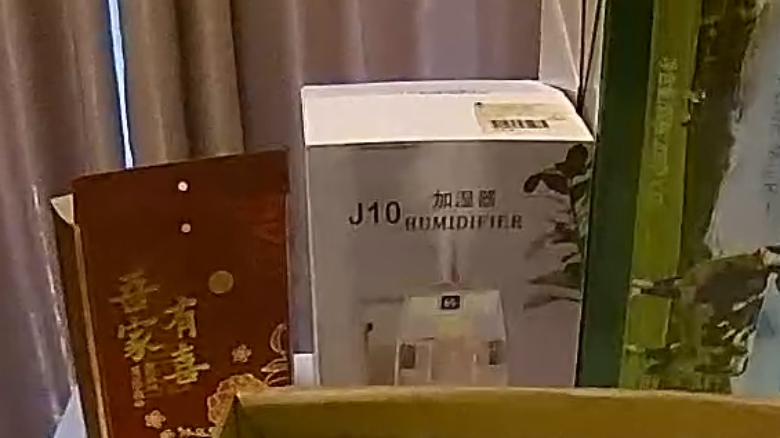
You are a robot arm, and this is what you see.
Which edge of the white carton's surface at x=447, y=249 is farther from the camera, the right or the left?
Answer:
Right
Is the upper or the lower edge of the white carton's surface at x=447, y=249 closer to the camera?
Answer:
Upper
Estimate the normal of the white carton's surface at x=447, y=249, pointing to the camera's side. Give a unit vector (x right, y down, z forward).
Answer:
(0.11, 0.32, -0.94)
